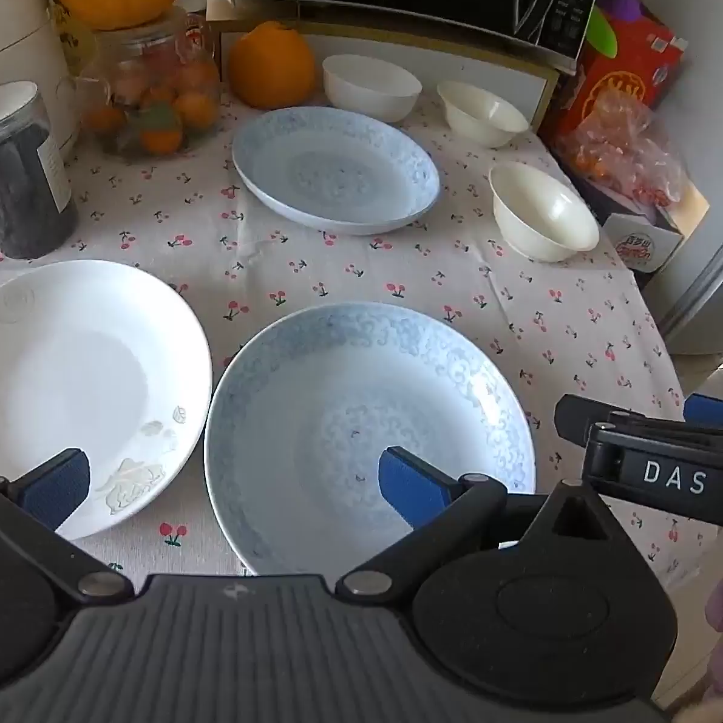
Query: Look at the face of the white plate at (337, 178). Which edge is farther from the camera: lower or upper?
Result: The upper edge.
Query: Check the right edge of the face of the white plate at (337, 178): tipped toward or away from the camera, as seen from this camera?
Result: Away.
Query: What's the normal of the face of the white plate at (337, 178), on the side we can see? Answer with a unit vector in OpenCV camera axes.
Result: x=0.25, y=-0.50, z=-0.83
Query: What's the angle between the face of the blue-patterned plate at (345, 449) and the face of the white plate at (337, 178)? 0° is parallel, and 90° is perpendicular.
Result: 0°.
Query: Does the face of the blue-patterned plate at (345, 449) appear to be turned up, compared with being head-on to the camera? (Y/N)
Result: Y
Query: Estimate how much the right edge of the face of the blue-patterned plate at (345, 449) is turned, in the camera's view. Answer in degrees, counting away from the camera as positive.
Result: 15
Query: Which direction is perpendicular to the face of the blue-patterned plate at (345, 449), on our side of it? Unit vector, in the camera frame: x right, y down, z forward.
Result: x=0.25, y=-0.50, z=-0.83
